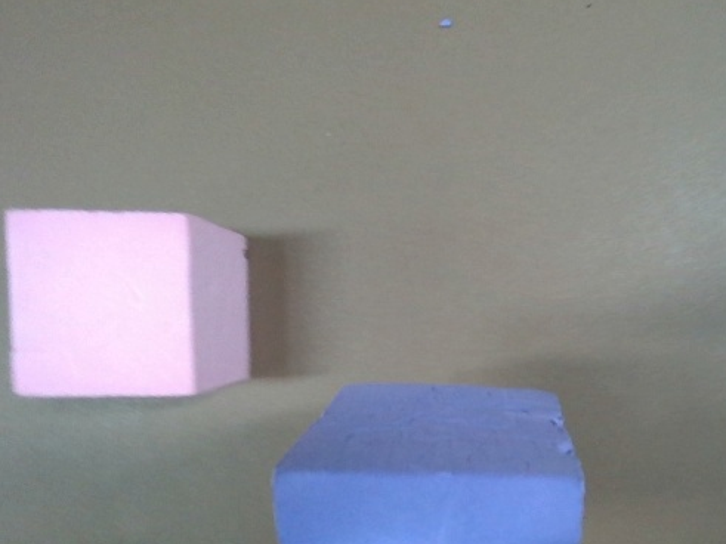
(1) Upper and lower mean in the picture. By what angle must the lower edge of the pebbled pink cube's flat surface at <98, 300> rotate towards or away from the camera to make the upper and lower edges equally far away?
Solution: turn it away from the camera by 2°
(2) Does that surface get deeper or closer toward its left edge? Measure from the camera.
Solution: deeper
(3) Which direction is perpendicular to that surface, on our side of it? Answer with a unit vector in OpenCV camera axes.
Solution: (-0.11, -0.09, -0.99)
